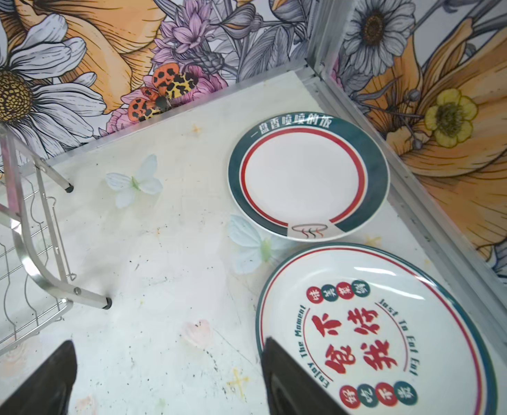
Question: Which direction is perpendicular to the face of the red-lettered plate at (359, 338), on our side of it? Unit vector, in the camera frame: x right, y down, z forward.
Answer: x=0.00, y=-0.43, z=-0.90

